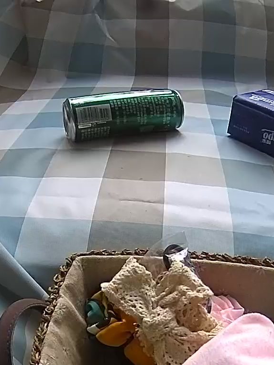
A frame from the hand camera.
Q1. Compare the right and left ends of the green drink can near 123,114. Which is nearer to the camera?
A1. the left end

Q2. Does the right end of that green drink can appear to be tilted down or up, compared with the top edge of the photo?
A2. up

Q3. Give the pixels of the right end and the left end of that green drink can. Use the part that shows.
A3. 183,107 and 63,124

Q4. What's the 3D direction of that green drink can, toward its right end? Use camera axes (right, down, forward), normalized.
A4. [0.94, -0.19, 0.27]

